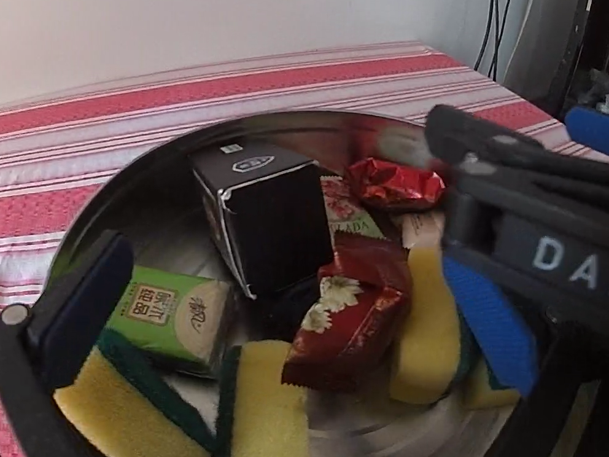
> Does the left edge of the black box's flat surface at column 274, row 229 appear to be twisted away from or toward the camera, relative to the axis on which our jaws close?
Toward the camera.
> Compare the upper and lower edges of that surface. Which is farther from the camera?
The lower edge.
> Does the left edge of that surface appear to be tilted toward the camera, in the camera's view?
Yes.
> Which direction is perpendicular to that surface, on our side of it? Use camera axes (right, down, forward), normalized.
x=0.44, y=0.27, z=-0.86
